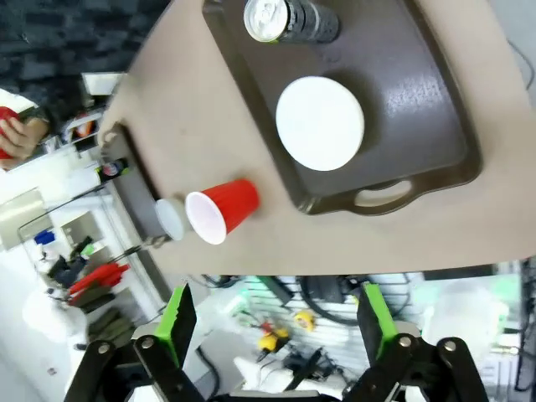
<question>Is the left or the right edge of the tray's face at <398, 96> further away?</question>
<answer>the left edge</answer>
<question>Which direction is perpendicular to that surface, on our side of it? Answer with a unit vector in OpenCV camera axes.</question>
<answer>(-0.62, 0.42, -0.66)</answer>
